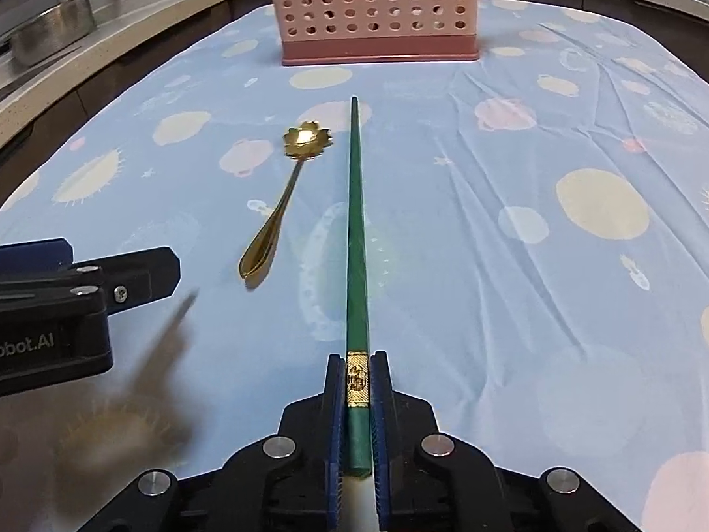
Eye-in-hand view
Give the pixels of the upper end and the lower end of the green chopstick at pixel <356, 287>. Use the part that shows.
<354, 96> and <359, 476>

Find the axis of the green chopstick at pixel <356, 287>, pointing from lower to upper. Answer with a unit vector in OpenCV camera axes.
(-0.01, -0.71, 0.70)

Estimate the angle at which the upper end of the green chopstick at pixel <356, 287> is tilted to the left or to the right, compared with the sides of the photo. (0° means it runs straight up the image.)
Left by 1 degree

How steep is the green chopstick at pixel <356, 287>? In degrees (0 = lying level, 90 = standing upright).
2 degrees

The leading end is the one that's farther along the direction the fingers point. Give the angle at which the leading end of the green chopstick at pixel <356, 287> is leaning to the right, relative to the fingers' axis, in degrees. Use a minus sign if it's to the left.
-1

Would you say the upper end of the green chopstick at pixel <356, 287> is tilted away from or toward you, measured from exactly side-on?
Away

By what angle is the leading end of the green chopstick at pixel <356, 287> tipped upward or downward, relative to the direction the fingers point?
Up by 31 degrees

